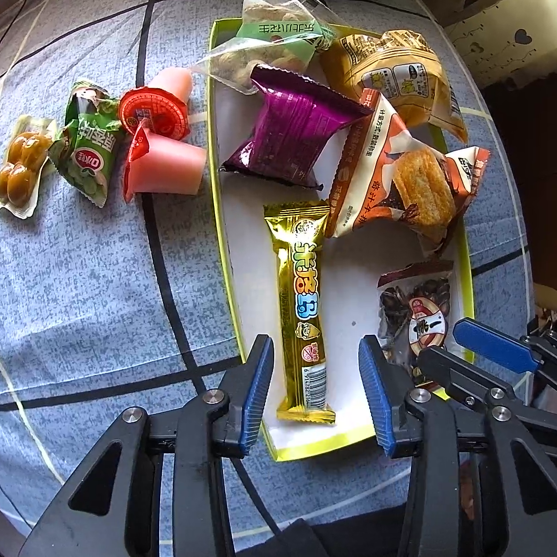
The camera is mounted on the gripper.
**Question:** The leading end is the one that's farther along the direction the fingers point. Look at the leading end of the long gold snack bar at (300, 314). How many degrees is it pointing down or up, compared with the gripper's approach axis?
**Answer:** Up by 74°

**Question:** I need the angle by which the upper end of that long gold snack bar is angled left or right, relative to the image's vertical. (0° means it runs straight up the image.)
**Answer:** Left by 4°

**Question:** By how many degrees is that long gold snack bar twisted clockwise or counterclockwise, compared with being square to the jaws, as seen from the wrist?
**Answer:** Counterclockwise by 4°

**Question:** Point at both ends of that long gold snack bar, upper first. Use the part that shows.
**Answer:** (294, 202) and (309, 425)

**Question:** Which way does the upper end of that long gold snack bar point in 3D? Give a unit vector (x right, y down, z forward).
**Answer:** [-0.06, -1.00, -0.01]

